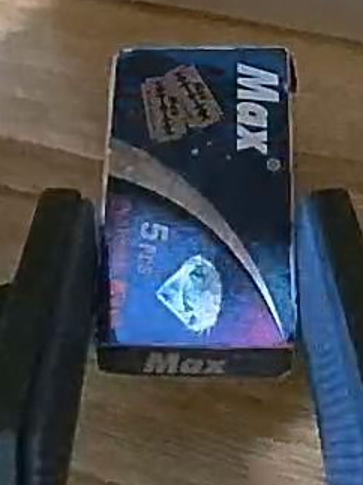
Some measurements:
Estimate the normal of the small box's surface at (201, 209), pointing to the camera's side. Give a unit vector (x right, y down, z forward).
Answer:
x=-0.04, y=-0.35, z=-0.93
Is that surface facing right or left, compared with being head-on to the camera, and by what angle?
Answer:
1 degree left.
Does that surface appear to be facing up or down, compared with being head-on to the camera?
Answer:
Up.
